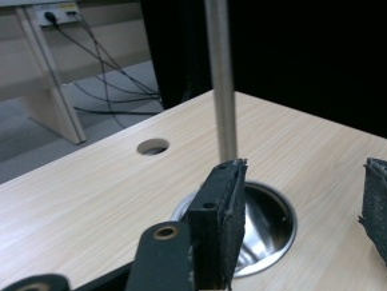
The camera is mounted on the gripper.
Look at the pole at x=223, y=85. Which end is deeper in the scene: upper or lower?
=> the lower end
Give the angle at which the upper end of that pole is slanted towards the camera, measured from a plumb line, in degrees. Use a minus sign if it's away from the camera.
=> 1
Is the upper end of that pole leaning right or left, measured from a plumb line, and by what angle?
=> 1 deg left
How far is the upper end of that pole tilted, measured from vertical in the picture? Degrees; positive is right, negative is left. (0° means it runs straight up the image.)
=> -5
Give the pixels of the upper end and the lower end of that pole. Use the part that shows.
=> x=215, y=0 and x=229, y=160
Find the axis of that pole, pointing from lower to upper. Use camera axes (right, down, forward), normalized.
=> x=-0.13, y=-0.84, z=-0.53
